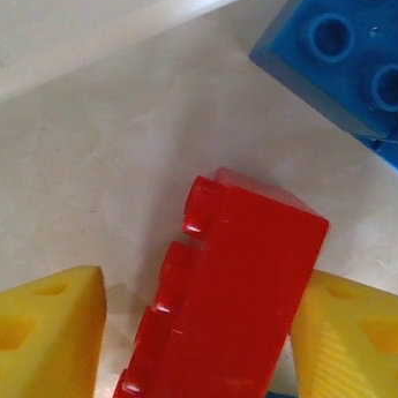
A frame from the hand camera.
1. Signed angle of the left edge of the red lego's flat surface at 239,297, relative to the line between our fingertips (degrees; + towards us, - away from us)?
3
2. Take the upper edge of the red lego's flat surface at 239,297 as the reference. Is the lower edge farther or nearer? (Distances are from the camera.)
Farther
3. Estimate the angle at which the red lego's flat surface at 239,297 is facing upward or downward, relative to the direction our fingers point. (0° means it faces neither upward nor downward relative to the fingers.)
Up by 23°
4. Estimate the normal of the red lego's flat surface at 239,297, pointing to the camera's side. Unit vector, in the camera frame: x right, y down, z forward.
[0.07, 0.21, -0.98]
